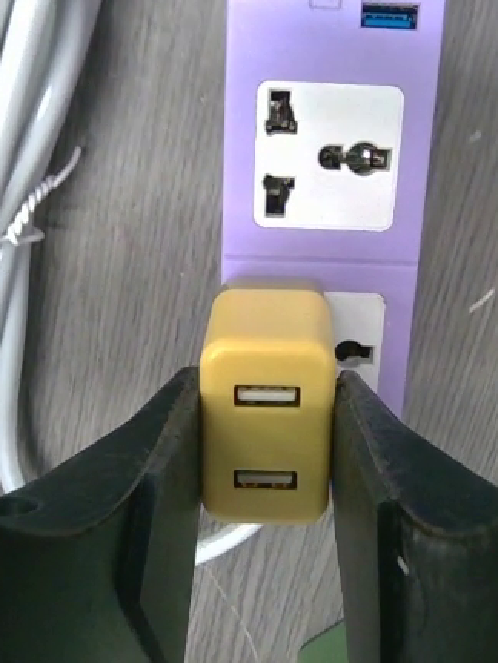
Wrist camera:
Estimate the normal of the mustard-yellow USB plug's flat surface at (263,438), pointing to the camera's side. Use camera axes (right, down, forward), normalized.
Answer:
(-0.04, 0.28, -0.96)
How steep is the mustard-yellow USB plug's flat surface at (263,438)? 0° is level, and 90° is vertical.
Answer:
4°
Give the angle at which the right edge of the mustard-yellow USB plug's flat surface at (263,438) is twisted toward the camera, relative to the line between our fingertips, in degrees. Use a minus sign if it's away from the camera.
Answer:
0
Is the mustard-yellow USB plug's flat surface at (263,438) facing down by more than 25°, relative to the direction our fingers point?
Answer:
no
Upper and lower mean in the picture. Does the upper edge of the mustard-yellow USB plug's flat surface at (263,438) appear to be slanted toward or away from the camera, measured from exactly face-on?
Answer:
toward
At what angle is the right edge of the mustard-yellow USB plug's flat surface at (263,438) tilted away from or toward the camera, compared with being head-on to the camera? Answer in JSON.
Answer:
{"direction": "toward", "degrees": 1}
